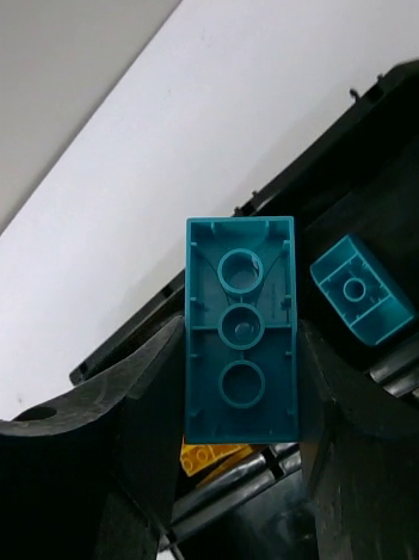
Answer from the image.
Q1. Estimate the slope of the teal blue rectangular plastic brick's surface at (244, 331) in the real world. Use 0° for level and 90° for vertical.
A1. 30 degrees

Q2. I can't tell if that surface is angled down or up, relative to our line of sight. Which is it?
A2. up

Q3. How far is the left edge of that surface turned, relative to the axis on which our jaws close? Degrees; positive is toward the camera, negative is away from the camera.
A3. 1

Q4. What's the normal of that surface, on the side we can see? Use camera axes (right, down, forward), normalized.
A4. x=-0.10, y=-0.25, z=-0.96

